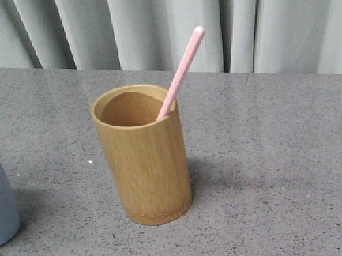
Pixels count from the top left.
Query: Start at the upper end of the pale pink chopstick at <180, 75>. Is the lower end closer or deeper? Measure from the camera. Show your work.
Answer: Ends: lower <159, 121>; upper <202, 26>
Axis, upper to lower (right, down, forward): (-0.32, 0.63, 0.71)
Result: Deeper
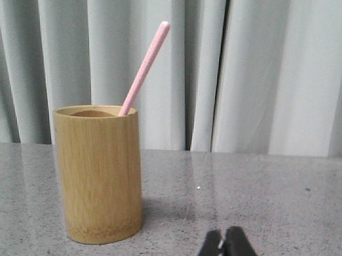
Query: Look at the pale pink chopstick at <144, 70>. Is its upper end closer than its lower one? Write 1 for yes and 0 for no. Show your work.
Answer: Ends: upper <167, 21>; lower <121, 116>
Axis, lower to upper (right, down, forward): (0.45, -0.79, -0.41)
Result: 1
